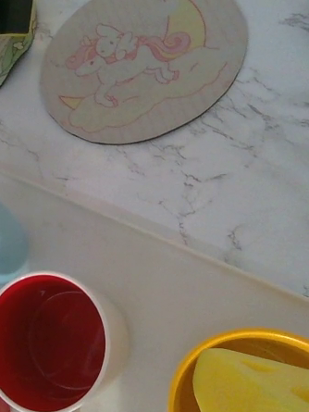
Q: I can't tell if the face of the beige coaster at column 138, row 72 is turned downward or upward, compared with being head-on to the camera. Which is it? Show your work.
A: Normal (right, down, forward): [-0.08, -0.32, -0.95]
Result: Up.
